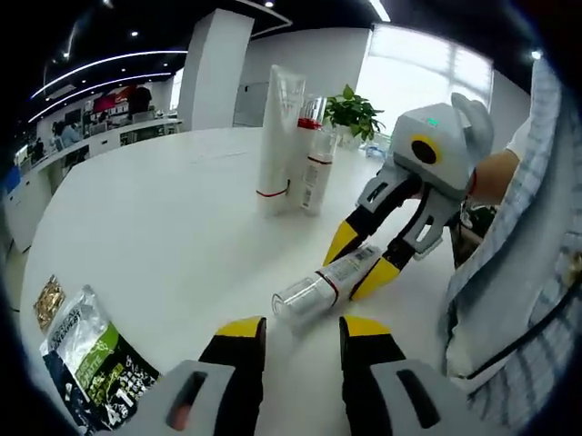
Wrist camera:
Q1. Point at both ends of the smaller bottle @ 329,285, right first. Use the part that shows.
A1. 378,246 and 278,319

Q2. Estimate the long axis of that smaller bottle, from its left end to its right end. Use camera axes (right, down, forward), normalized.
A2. x=0.76, y=-0.26, z=0.59

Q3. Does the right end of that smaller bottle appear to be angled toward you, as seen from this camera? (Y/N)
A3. N

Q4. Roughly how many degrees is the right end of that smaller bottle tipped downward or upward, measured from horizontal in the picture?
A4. Up by 36°.

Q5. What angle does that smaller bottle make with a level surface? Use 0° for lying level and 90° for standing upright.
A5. 3°.

